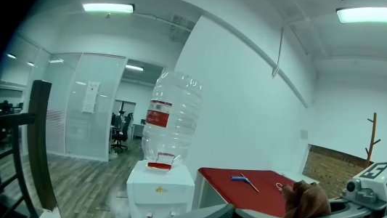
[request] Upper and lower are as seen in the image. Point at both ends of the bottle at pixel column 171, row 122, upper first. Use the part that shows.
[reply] column 186, row 74 and column 162, row 170
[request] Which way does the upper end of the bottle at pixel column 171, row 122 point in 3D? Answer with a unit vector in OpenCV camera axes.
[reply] [0.29, -0.95, 0.13]
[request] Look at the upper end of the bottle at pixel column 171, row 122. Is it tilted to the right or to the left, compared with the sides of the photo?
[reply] Right.
